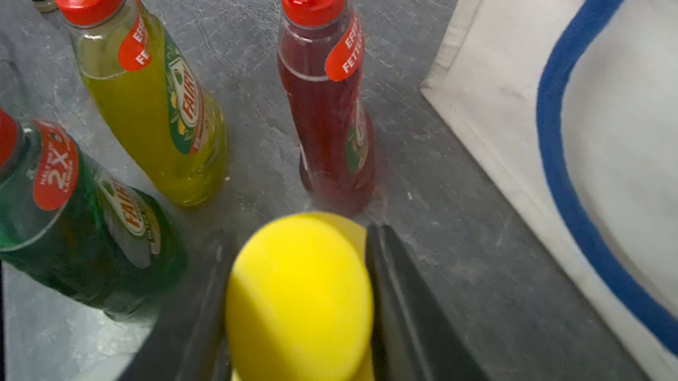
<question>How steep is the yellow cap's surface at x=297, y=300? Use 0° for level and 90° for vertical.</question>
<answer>3°</answer>
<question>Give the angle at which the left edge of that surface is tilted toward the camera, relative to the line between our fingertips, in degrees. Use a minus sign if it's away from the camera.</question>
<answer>-6</answer>
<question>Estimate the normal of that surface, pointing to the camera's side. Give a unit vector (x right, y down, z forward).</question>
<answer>(-0.03, -0.27, -0.96)</answer>
